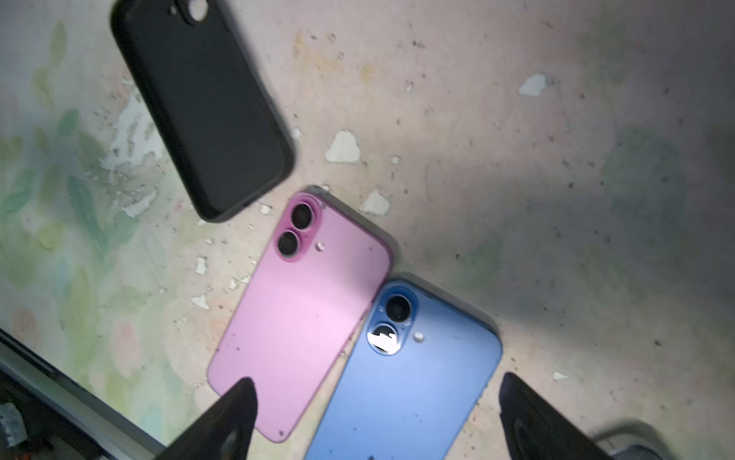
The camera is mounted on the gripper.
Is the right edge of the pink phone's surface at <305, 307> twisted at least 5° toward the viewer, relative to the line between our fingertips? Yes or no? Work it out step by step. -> Normal (right, down, forward): (-0.24, 0.11, -0.96)
Line between the fingertips: (1.00, 0.00, -0.01)
Result: yes
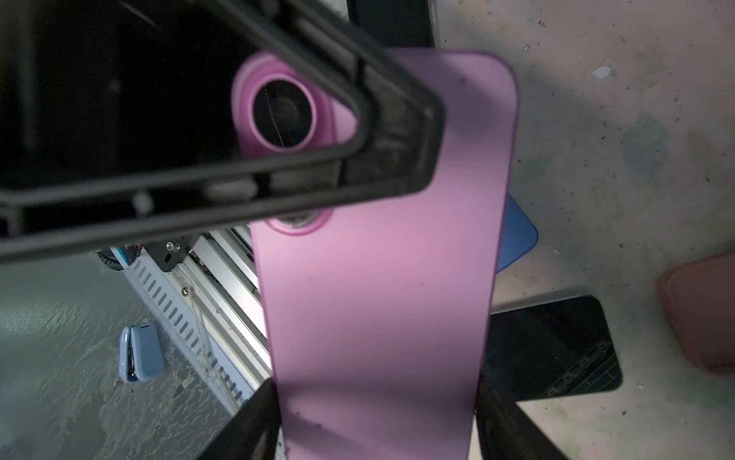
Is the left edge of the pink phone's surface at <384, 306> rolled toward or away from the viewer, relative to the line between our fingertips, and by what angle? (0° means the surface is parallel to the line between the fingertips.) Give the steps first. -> Normal (right, down, forward): (-0.02, 0.24, -0.97)
Line between the fingertips: (1.00, 0.00, -0.01)
Result: 0°
